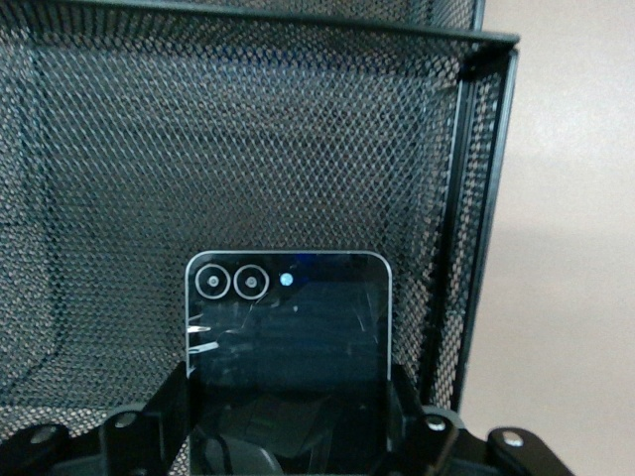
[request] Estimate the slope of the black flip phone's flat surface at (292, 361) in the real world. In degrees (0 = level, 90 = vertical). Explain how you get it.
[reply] Normal (right, down, forward): x=0.03, y=0.01, z=-1.00
Up: x=0.02, y=0.21, z=-0.98
Result: 11°.
